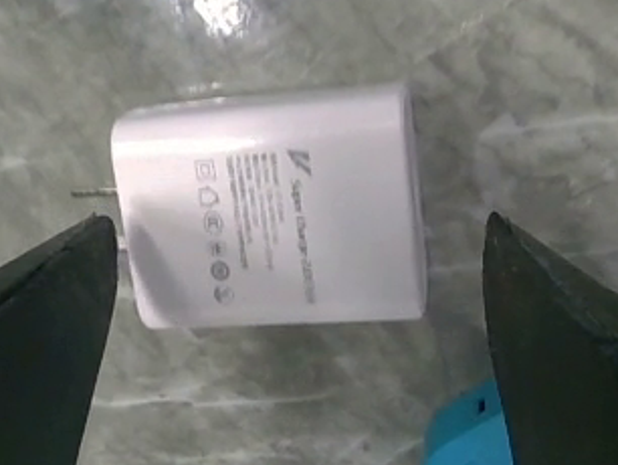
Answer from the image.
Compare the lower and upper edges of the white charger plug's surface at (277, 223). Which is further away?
the lower edge
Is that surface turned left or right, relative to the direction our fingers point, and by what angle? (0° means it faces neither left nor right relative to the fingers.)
left by 11 deg
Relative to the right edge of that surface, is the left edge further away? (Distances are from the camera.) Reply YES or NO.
YES
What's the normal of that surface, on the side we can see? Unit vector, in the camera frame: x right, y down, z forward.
x=-0.18, y=0.31, z=-0.94
